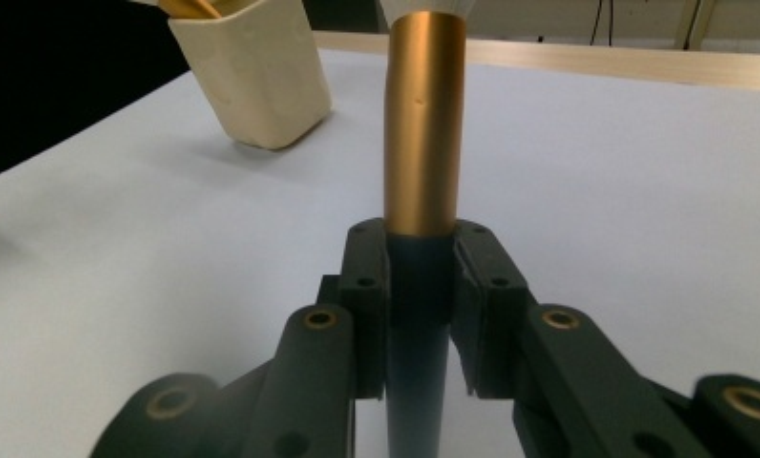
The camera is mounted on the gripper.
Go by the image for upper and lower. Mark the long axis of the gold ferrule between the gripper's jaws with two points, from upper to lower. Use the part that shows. <427, 12> and <418, 236>
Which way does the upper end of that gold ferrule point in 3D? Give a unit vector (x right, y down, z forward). (0.02, -0.98, -0.21)
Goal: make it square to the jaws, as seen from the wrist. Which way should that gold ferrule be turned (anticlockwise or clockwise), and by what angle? turn it 1° anticlockwise
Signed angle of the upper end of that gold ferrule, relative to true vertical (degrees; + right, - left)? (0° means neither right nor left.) 14
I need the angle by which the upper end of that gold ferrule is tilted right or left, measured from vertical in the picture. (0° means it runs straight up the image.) 2° right
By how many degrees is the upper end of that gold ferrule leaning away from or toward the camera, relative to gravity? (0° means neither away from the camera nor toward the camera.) 32° away
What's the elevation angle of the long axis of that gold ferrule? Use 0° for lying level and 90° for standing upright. 56°
